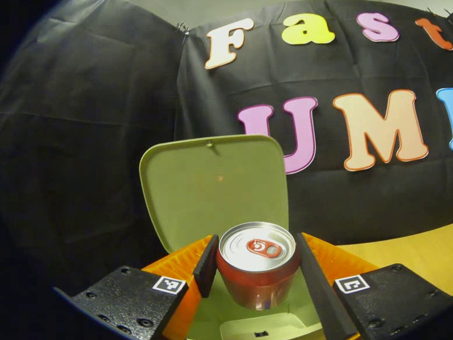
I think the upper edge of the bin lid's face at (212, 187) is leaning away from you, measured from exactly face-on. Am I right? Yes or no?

no

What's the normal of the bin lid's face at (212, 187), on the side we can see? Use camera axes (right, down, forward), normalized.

x=0.11, y=0.19, z=-0.98

